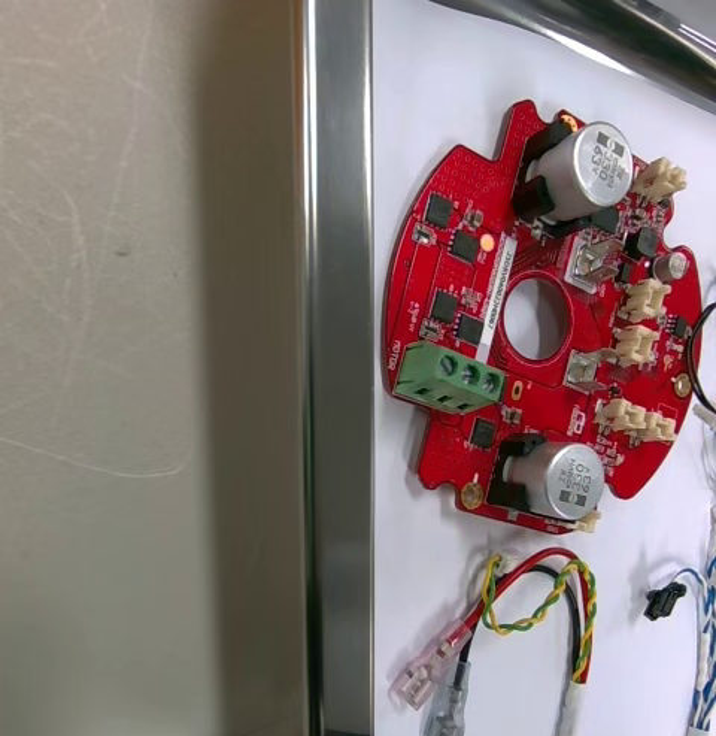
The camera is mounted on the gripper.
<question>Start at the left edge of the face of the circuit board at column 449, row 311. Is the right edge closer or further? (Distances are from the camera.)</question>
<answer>further</answer>
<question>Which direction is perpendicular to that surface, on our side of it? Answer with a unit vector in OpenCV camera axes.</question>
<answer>x=0.40, y=-0.03, z=-0.92</answer>
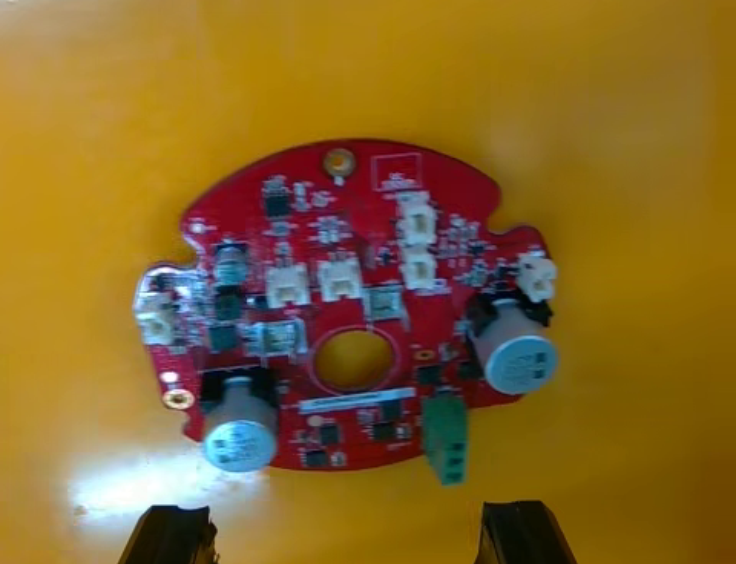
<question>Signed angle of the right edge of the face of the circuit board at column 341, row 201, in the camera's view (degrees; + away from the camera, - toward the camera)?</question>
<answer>5</answer>
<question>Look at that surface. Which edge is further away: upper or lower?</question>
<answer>the lower edge</answer>
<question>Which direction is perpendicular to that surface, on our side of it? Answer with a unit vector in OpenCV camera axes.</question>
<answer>x=0.13, y=0.52, z=-0.85</answer>
